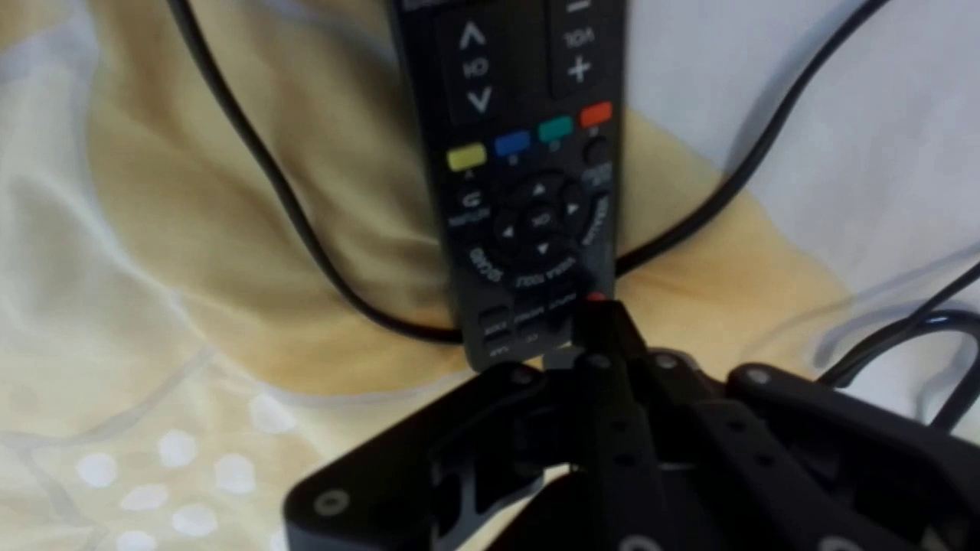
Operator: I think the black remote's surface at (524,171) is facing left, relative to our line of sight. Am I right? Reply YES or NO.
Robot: NO
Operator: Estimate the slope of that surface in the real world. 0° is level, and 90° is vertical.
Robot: 11°
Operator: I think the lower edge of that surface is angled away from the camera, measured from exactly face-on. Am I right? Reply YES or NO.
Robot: YES
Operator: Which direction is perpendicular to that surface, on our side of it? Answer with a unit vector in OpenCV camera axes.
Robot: (0.32, 0.56, -0.76)
